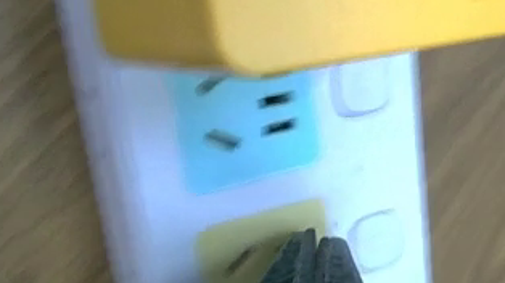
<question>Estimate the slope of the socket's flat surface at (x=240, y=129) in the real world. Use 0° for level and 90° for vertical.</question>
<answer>2 deg</answer>
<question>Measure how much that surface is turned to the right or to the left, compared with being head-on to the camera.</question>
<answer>To the right by 24 deg</answer>
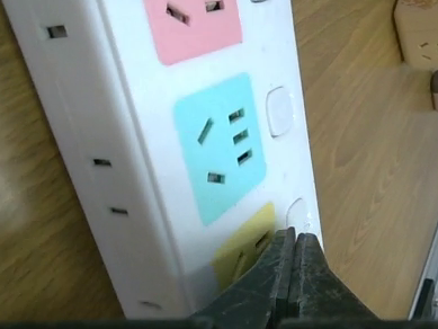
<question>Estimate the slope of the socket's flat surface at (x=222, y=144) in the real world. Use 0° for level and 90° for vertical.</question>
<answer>1 deg</answer>
